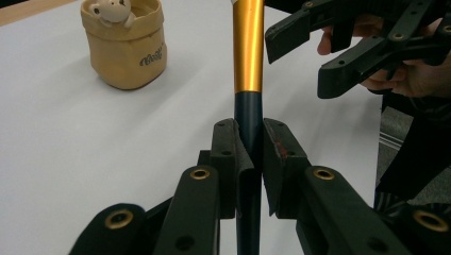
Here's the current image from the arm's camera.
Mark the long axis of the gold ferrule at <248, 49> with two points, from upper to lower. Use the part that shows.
<249, 0> and <248, 92>
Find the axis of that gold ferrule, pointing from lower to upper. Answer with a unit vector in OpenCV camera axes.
x=0.02, y=-0.99, z=0.13
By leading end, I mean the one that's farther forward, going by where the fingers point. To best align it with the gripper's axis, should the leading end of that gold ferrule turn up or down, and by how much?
Turn it down by 65°.
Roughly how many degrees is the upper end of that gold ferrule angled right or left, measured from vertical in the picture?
0°.
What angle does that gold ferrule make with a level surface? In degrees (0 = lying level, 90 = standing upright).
33°.
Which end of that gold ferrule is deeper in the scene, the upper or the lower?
The upper end.
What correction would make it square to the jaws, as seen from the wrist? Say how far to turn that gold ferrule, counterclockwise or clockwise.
Turn it counterclockwise by 1°.
